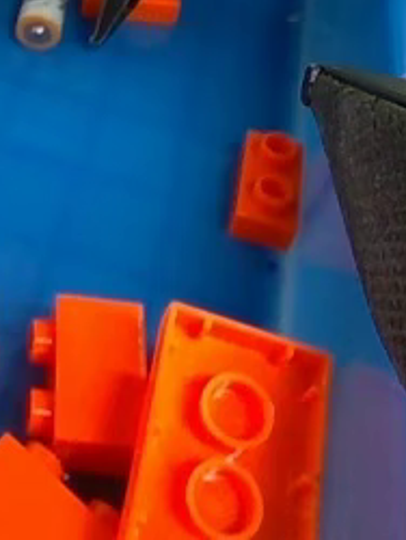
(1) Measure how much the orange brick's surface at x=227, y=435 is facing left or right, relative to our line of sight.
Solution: right by 16 degrees
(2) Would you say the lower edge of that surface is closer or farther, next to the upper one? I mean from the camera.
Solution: closer
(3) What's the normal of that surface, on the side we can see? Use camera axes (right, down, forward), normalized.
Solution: (0.24, -0.46, -0.85)
